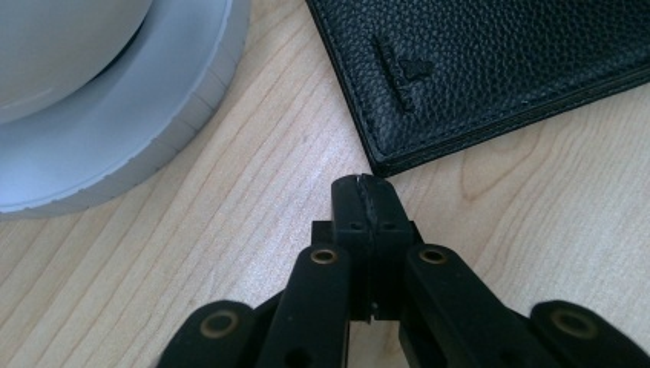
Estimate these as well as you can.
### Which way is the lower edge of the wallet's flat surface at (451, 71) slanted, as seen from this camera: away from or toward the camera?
toward the camera

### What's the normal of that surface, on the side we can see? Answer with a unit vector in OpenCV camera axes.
[-0.12, -0.19, -0.97]

